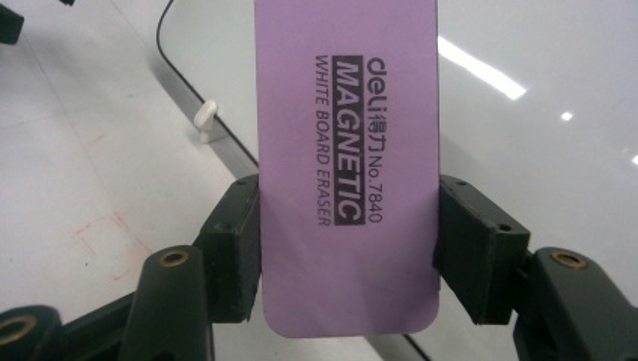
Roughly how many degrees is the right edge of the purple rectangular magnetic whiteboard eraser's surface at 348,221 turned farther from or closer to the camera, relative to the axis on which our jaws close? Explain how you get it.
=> Normal (right, down, forward): (0.03, 0.11, -0.99)
Line between the fingertips: (1.00, 0.01, 0.01)
Result: 1 degree farther
